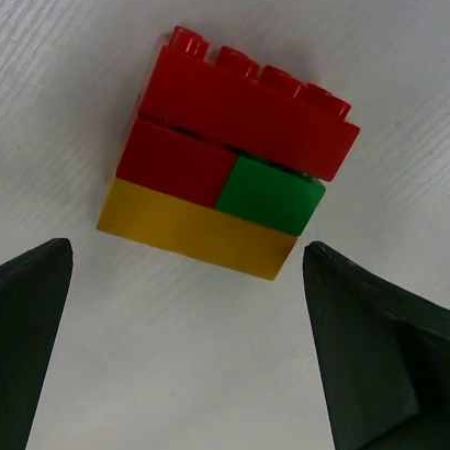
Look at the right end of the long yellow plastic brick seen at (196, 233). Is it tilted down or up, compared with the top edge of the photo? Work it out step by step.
Ends: right (289, 262); left (104, 203)
Result: Down
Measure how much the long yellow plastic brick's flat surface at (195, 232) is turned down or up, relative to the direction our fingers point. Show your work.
Normal (right, down, forward): [0.14, 0.51, -0.85]
Fingers: [-0.03, -0.81, 0.59]
Result: Up by 23°
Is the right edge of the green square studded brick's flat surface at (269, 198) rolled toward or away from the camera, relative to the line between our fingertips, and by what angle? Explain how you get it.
Normal (right, down, forward): [0.15, 0.49, -0.86]
Line between the fingertips: [1.00, 0.00, 0.06]
Result: Away by 6°
